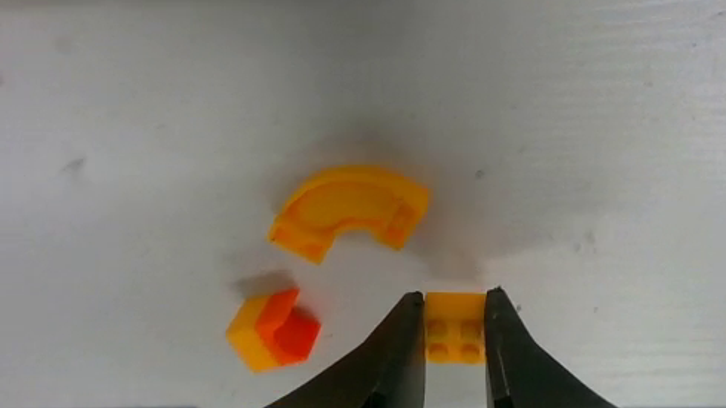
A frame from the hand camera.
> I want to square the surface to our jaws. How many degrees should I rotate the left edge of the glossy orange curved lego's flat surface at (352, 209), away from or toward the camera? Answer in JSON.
{"turn": "toward", "degrees": 5}
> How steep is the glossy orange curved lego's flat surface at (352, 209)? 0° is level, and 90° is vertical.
15°
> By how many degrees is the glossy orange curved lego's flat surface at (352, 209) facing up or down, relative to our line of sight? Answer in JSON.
{"direction": "down", "degrees": 17}
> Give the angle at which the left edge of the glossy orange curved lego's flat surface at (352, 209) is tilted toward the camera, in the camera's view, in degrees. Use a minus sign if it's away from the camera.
-18
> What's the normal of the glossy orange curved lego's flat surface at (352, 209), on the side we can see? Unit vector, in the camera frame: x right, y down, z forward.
x=-0.27, y=0.26, z=-0.92
